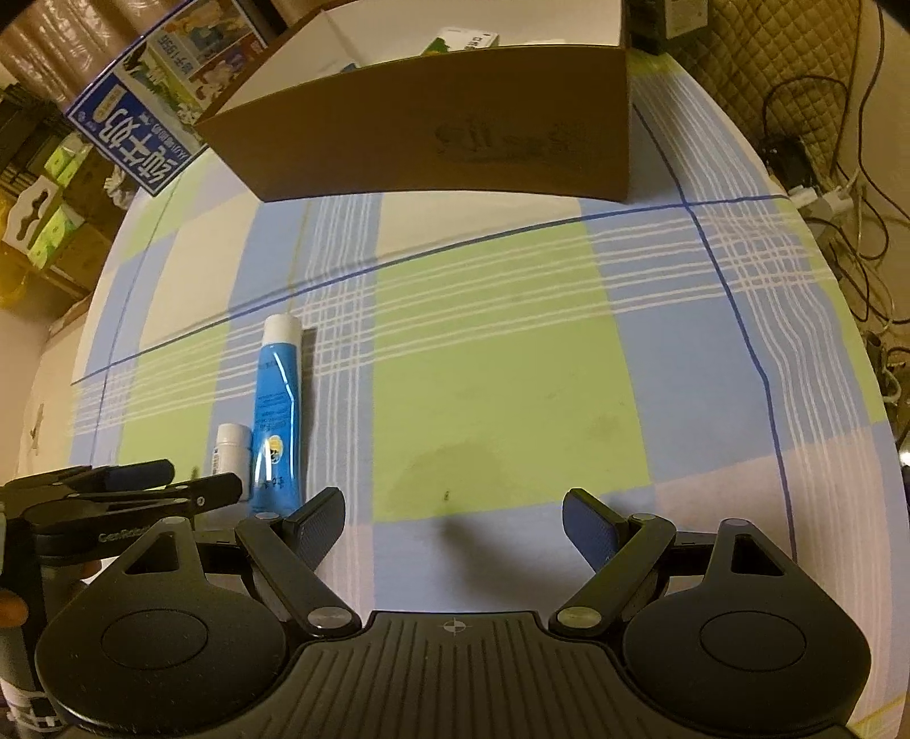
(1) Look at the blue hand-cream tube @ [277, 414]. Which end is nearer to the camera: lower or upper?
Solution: Lower
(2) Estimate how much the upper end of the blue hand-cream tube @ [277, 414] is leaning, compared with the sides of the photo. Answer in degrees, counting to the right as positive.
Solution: 3
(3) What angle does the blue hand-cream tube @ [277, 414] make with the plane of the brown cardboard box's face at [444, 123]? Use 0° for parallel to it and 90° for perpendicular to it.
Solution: 72°
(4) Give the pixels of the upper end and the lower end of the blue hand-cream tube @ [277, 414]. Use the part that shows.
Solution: [285, 313] and [276, 515]
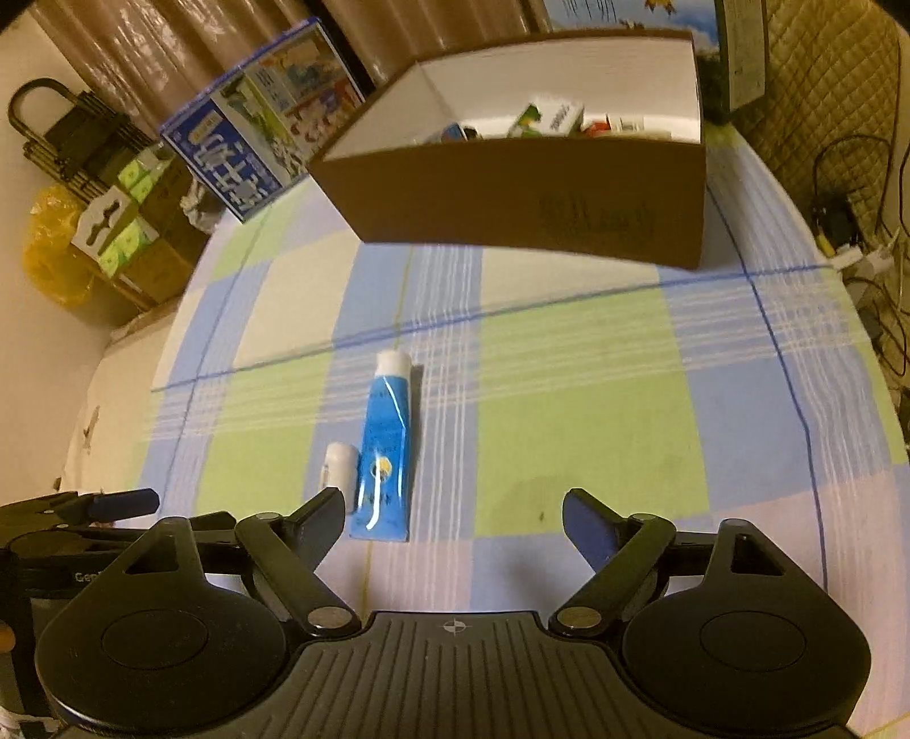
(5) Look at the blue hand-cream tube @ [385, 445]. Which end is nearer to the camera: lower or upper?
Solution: Lower
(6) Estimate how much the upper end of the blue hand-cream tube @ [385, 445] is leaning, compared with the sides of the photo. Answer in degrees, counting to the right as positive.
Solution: 4
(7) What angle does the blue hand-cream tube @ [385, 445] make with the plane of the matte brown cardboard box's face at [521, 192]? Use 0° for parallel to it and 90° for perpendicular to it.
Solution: 70°
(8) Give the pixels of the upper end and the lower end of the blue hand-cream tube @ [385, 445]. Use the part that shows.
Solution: [393, 350] and [379, 540]
